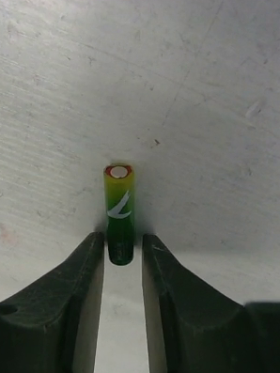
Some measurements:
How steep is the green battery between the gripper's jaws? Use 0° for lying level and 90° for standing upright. 2°.
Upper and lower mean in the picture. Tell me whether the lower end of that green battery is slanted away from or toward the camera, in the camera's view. Away from the camera.
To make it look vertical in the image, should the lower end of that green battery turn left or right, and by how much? Turn it left by 2°.
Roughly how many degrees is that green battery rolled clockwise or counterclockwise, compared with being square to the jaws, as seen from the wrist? Counterclockwise by 1°.
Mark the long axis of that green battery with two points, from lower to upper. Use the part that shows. <121, 265> and <119, 163>
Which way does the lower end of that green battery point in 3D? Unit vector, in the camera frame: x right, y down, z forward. [-0.01, 0.79, 0.61]
